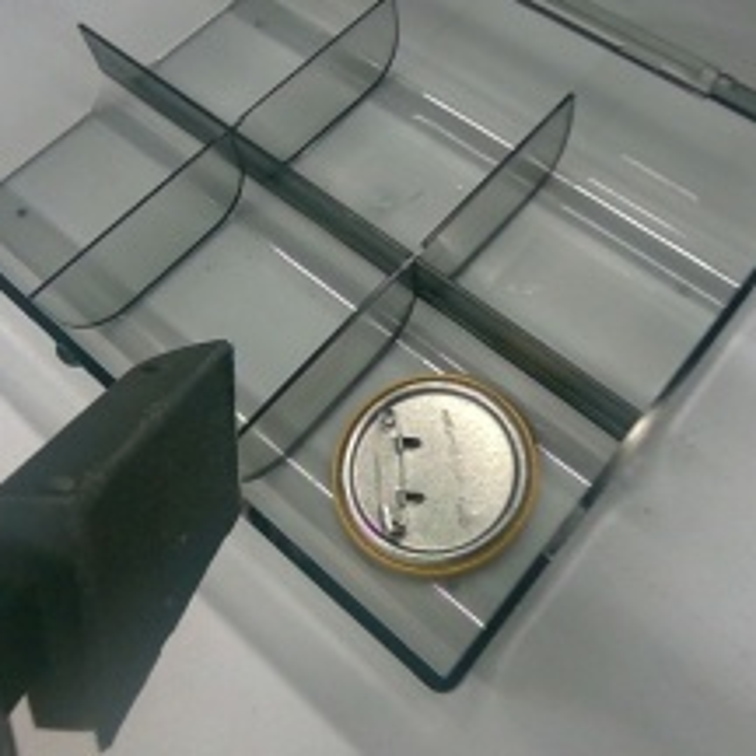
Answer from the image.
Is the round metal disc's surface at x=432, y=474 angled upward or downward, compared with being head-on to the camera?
upward
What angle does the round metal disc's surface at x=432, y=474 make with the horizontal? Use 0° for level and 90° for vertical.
2 degrees
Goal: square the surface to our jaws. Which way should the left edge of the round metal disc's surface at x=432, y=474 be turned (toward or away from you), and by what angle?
turn it 3 degrees toward me
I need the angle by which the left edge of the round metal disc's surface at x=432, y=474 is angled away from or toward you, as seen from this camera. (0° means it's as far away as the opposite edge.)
5 degrees away from me
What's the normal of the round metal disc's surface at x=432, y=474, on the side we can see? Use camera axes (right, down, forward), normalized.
[-0.15, -0.41, -0.90]
